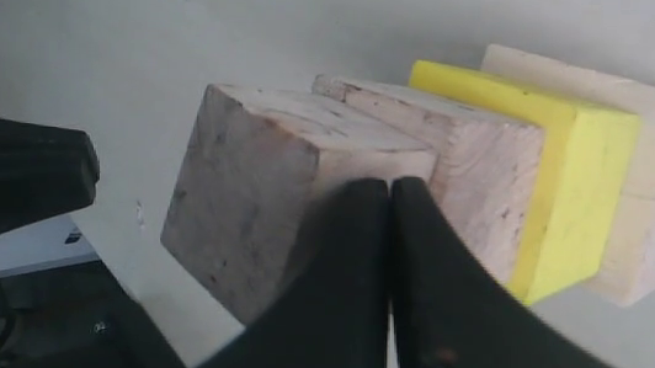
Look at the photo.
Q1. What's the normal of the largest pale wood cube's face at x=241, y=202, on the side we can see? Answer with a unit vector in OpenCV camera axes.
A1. (-0.72, 0.03, -0.69)

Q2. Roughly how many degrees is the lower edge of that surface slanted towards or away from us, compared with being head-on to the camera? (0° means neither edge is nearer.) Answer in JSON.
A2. {"direction": "away", "degrees": 4}

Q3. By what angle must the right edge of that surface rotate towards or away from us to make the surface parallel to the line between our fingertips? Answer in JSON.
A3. {"turn": "away", "degrees": 42}

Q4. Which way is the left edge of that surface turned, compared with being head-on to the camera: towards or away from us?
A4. Away

